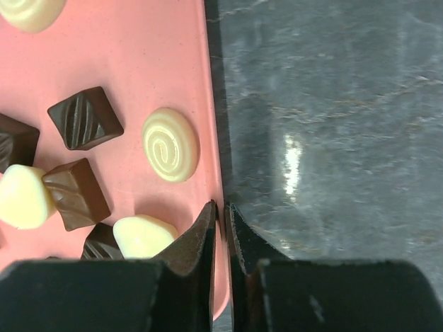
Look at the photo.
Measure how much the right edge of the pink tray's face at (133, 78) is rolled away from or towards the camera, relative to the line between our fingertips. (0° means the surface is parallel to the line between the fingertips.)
Towards by 10°.
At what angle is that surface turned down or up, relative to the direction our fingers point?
Up by 36°.
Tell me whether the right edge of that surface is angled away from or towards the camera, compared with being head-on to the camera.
Towards.
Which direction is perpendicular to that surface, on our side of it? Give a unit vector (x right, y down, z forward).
x=-0.19, y=0.22, z=-0.96
